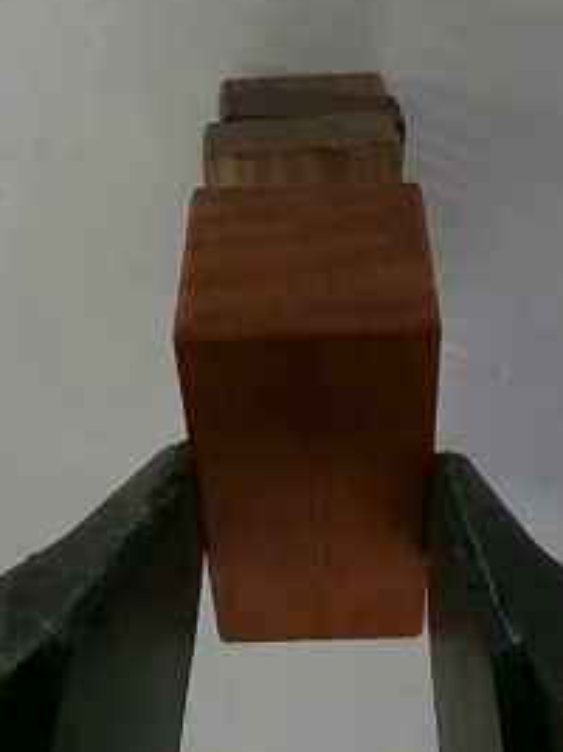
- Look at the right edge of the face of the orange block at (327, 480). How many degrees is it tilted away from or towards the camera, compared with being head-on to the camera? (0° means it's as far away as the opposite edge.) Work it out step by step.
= Normal (right, down, forward): x=0.00, y=0.65, z=-0.76
Result: away by 2°
